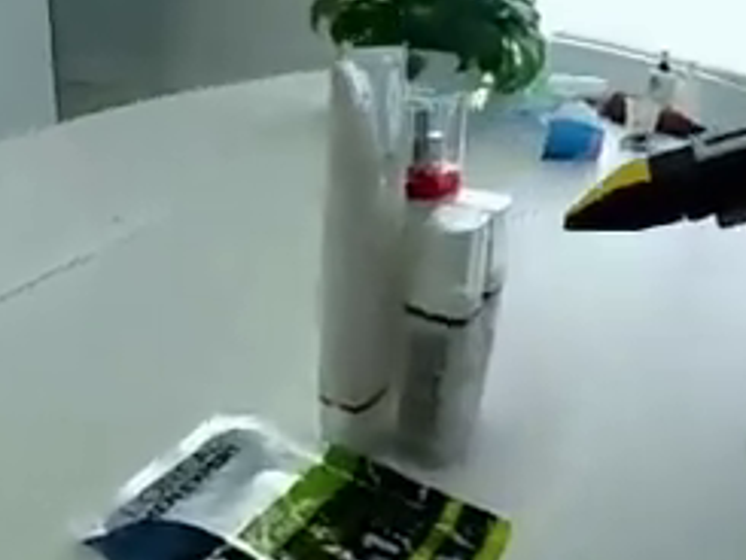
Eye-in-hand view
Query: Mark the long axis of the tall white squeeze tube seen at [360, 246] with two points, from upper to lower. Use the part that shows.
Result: [365, 48] and [353, 445]
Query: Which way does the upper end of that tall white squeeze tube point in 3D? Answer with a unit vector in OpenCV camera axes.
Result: x=0.04, y=-0.90, z=-0.43
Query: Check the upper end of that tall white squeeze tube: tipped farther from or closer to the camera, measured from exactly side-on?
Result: closer to the camera
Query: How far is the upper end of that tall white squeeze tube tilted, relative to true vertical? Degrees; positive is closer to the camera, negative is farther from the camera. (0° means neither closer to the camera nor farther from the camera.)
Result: 0
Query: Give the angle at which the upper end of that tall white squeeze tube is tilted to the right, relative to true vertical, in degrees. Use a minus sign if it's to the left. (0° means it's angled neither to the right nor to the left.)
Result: -1
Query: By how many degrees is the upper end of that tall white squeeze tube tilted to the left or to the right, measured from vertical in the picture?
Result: 2° to the right
